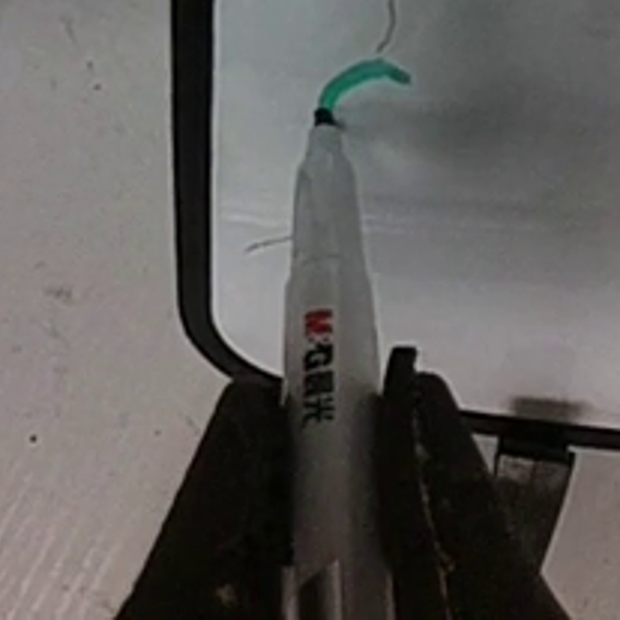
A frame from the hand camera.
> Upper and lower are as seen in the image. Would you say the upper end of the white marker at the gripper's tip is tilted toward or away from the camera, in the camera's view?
away from the camera
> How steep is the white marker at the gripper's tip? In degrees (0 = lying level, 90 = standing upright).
41°
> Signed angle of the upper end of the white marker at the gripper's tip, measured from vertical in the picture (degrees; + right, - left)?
-2
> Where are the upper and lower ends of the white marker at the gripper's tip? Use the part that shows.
(326, 112) and (340, 619)
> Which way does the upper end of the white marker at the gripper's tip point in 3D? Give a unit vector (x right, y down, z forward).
x=0.00, y=-0.62, z=0.79
